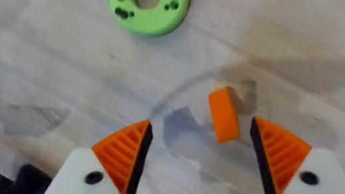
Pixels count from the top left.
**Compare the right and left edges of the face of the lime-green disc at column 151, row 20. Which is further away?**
left

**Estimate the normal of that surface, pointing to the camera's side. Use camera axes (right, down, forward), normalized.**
(-0.23, 0.14, -0.96)

